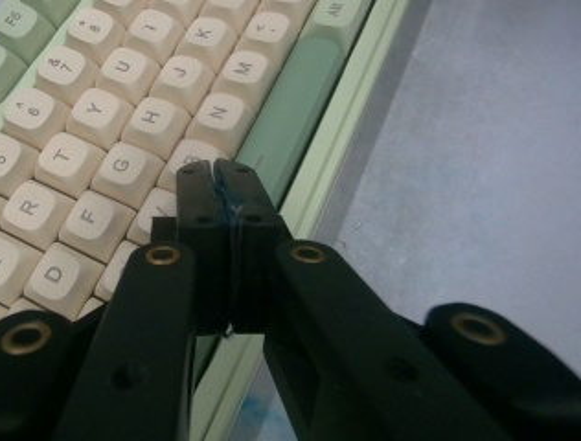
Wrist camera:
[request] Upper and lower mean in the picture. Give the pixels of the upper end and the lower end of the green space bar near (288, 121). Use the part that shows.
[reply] (325, 39) and (254, 195)
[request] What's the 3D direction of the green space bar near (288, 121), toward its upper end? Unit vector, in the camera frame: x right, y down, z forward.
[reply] (0.35, -0.85, 0.40)
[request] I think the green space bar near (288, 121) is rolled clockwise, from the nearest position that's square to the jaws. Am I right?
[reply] Yes.
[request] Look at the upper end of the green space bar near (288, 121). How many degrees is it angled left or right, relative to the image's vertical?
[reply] Right by 25°.
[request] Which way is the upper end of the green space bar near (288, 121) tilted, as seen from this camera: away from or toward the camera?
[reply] Away.
